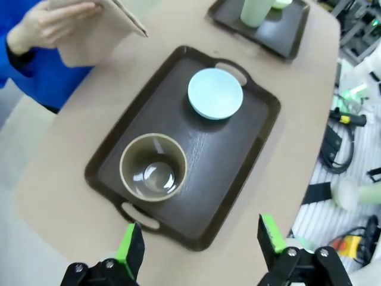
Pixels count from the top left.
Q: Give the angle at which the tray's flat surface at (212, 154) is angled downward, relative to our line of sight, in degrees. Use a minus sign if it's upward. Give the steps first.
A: Normal (right, down, forward): (0.11, -0.25, -0.96)
Result: -12
